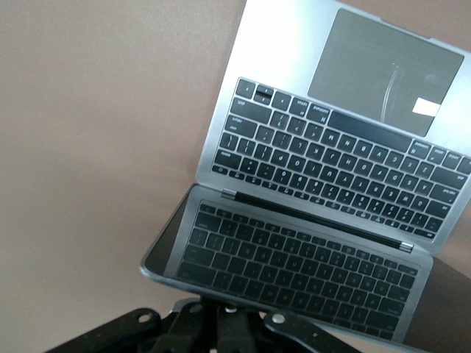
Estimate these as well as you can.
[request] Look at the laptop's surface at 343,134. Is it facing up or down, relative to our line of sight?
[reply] down
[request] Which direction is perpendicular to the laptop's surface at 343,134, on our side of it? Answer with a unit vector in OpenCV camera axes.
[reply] [0.01, 0.26, -0.96]
